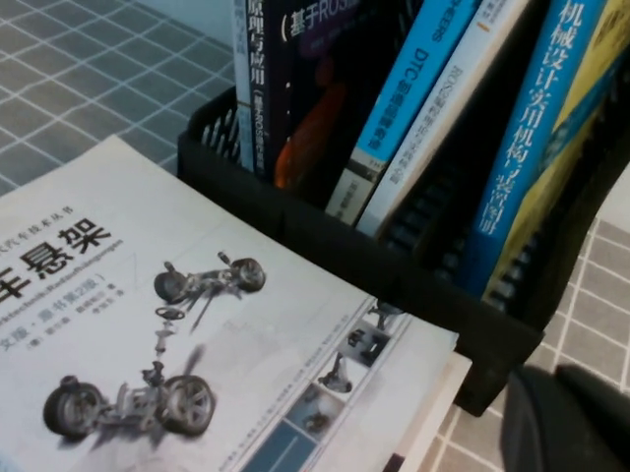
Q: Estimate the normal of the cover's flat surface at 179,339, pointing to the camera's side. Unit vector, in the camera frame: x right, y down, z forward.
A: x=0.19, y=-0.69, z=-0.69
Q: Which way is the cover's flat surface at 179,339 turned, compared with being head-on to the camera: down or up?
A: up
